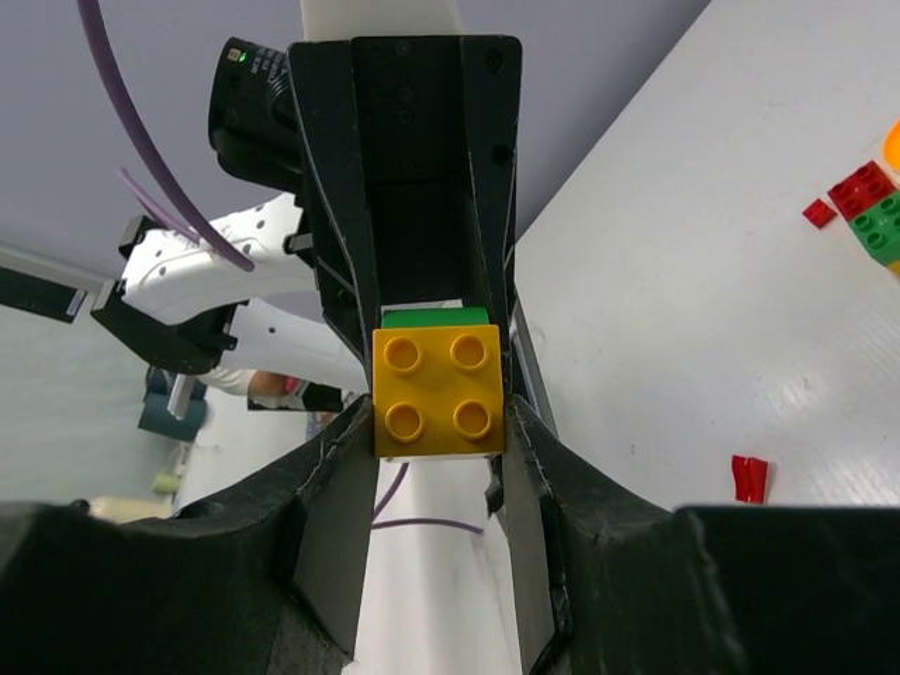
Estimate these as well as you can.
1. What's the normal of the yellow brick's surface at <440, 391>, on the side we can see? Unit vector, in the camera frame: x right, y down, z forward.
x=0.03, y=-0.20, z=-0.98
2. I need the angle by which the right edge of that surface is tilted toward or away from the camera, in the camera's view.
Away from the camera by 1°
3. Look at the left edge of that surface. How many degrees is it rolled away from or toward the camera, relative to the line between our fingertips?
Toward the camera by 3°
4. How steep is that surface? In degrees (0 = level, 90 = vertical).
63°
